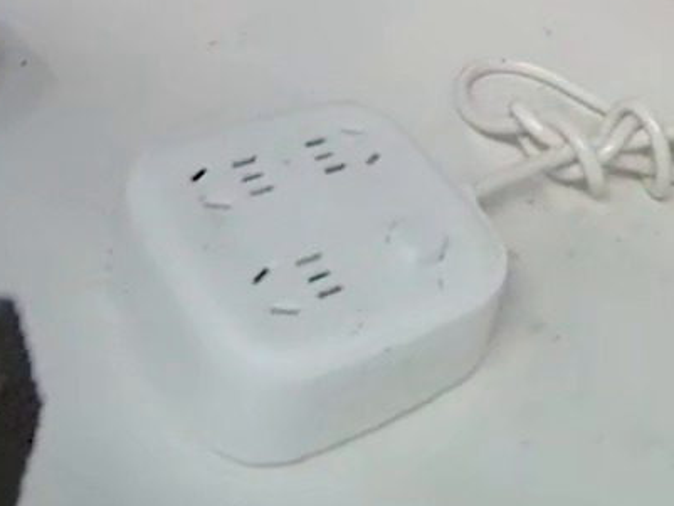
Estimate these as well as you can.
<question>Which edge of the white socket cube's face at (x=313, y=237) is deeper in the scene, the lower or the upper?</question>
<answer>the upper edge</answer>
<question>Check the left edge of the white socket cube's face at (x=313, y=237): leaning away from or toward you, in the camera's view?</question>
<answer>toward me</answer>
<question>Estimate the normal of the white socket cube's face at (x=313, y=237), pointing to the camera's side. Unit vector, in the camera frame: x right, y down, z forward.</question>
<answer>x=0.17, y=-0.74, z=-0.65</answer>
